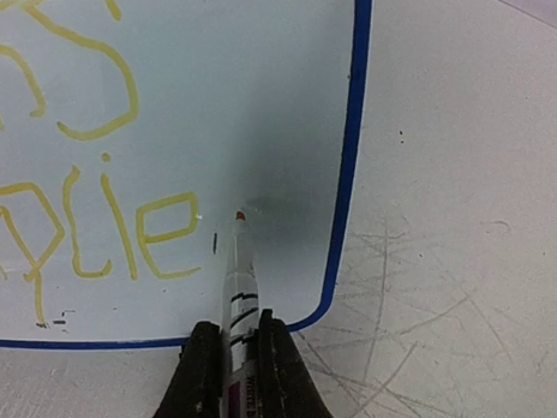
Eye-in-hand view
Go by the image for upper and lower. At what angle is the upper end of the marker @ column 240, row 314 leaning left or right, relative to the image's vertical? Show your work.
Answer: Ends: upper column 241, row 212; lower column 239, row 417
Result: 1° right
